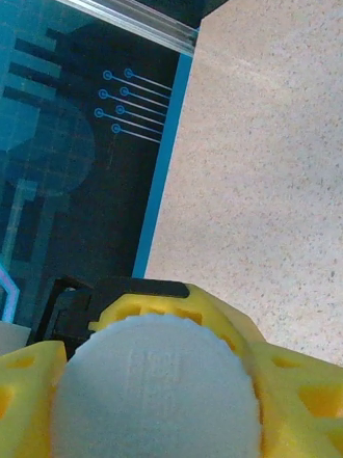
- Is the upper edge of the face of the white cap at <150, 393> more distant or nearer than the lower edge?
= more distant
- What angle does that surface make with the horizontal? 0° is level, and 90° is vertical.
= 60°
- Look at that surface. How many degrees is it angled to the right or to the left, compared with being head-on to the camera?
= 2° to the left
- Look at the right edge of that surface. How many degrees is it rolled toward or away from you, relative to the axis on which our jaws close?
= 2° toward me
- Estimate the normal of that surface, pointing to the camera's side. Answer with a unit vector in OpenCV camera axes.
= x=0.00, y=-0.54, z=-0.84
